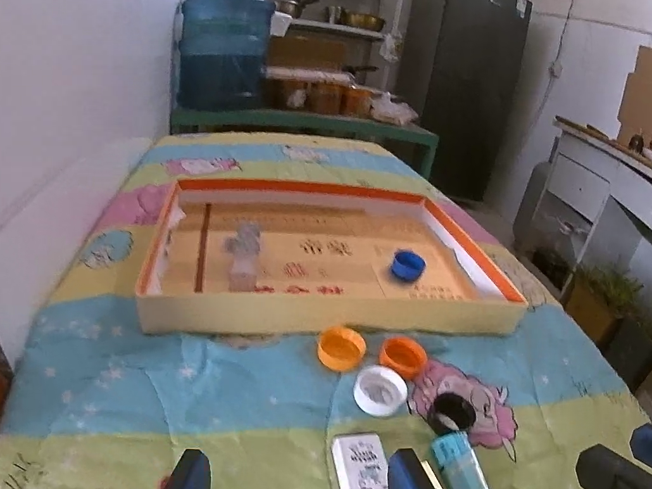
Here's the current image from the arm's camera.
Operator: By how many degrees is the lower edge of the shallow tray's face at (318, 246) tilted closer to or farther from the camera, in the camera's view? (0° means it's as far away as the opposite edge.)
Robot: 62° closer
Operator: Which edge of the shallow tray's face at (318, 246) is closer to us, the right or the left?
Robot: left
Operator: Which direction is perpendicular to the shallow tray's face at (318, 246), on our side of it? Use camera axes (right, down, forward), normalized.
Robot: x=0.16, y=-0.87, z=-0.46
